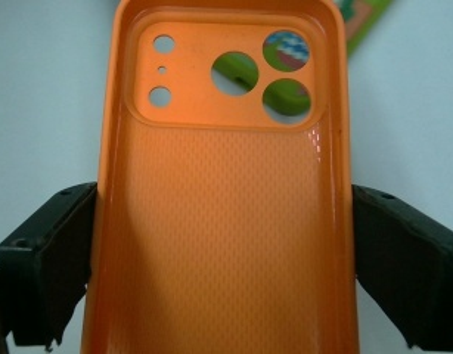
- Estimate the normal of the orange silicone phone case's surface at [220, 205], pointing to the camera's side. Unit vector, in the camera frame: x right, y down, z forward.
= x=0.11, y=-0.21, z=-0.97
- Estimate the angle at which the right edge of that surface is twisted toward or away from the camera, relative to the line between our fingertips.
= Toward by 1°.
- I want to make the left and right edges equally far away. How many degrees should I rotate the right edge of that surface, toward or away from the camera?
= Turn it toward the camera by 5°.
